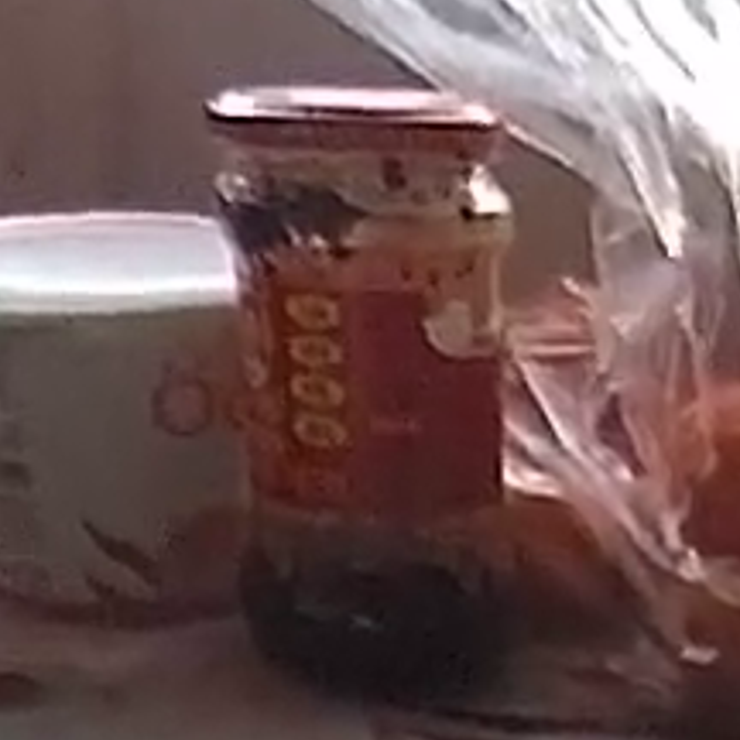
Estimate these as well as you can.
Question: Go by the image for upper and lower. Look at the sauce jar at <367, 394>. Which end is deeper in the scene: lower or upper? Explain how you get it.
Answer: Ends: lower <386, 703>; upper <334, 89>
Axis, upper to lower (right, down, forward): (0.04, 0.97, 0.24)
Result: the lower end

